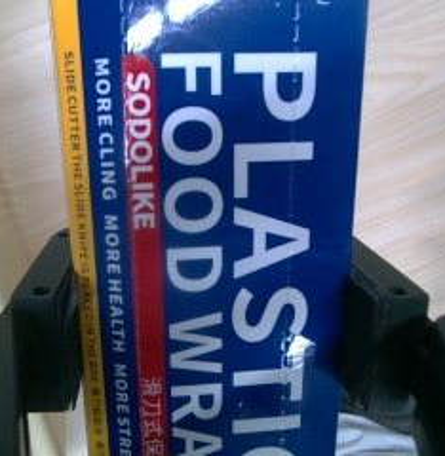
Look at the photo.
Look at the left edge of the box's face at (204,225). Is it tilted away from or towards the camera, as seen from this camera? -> towards
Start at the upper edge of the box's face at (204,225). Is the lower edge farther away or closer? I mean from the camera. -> farther away
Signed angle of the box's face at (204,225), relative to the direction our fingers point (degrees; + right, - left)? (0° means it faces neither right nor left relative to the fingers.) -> 3
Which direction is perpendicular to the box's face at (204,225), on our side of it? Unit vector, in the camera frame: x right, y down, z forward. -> [0.20, 0.23, -0.95]
